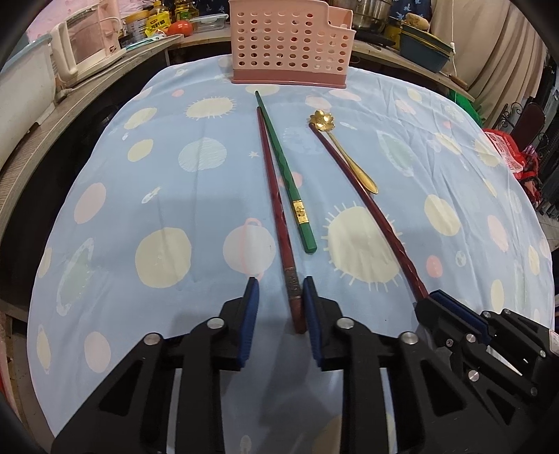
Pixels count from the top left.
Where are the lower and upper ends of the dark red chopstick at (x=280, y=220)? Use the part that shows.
(x=301, y=333) and (x=258, y=107)
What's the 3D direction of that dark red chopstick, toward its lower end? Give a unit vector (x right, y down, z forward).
x=0.16, y=0.85, z=-0.50
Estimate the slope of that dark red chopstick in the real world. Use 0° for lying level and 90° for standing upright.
1°.
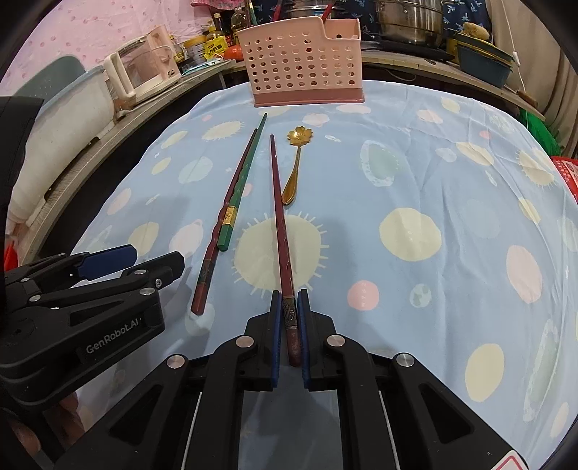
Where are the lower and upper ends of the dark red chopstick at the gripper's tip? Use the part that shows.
(x=296, y=366) and (x=271, y=134)
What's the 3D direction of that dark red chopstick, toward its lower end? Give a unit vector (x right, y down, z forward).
x=0.10, y=0.76, z=-0.64
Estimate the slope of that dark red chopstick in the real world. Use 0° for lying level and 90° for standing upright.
2°.
